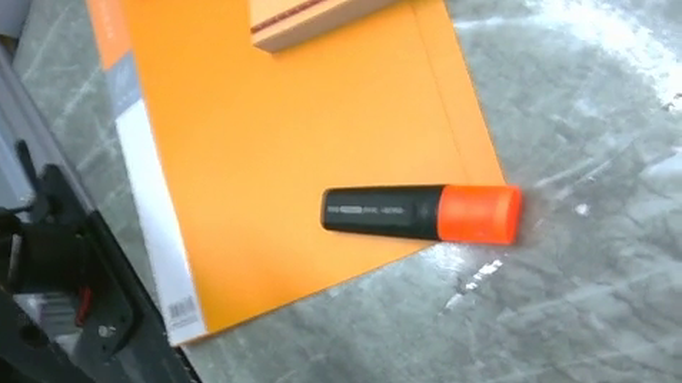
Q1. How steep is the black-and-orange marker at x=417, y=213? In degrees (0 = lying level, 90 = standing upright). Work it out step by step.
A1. Ends: right x=519, y=215; left x=323, y=212
Axis, left to right (right, down, forward): (0.81, 0.00, -0.58)
Up: (-0.55, -0.10, -0.83)
Result: 2°

